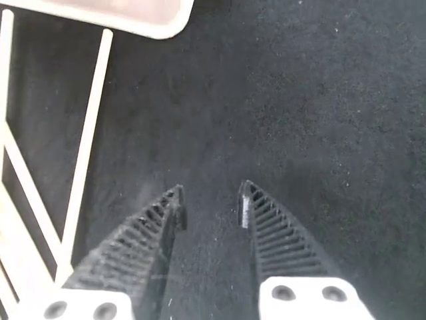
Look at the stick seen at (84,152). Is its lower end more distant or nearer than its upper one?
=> Nearer.
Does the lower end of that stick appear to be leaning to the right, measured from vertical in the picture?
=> No.
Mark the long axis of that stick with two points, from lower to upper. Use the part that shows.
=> (60,282) and (107,29)
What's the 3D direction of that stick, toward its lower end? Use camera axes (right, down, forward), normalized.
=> (-0.11, 0.98, -0.16)
